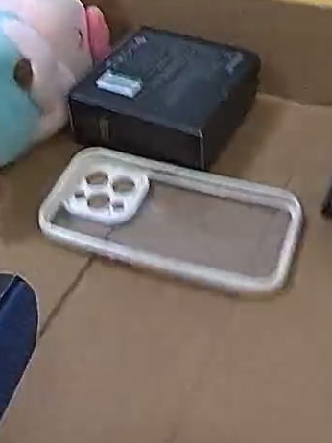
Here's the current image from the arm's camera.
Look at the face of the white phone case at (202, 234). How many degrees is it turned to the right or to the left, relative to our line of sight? 2 degrees left
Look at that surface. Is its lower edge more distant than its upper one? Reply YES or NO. NO
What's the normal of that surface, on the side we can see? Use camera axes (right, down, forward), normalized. (-0.07, -0.67, -0.74)
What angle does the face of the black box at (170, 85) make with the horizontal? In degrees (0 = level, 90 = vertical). 2 degrees
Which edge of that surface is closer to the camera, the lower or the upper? lower
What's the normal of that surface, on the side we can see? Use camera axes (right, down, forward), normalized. (-0.06, -0.65, -0.76)
